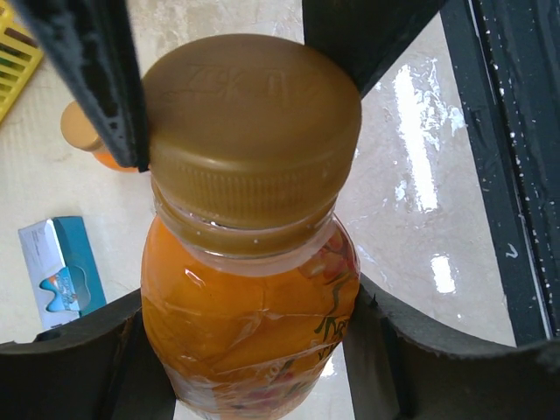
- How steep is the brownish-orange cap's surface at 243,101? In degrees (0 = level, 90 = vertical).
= 34 degrees
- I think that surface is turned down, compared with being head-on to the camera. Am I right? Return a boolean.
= False
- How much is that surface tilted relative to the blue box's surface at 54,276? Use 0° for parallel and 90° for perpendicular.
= 33 degrees
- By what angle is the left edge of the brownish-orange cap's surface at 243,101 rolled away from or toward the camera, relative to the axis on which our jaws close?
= 3 degrees toward
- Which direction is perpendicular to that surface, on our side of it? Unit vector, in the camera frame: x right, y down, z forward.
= (0.05, -0.51, -0.86)
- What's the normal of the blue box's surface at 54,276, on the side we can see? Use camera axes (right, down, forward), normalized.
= (-0.14, 0.01, -0.99)
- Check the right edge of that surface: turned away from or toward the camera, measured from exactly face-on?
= Toward
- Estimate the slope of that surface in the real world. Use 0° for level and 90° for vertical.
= 3 degrees
